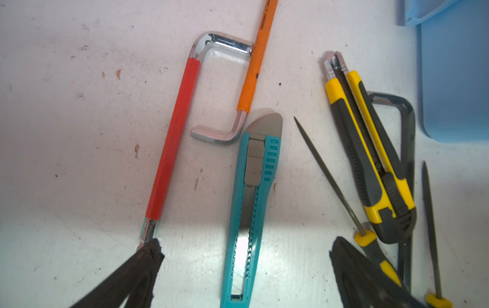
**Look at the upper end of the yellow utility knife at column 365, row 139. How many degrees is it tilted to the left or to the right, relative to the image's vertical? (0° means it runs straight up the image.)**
21 deg left.

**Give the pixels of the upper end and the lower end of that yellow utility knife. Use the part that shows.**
column 330, row 50 and column 406, row 243

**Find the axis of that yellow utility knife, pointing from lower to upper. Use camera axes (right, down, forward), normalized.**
[-0.33, -0.94, 0.08]

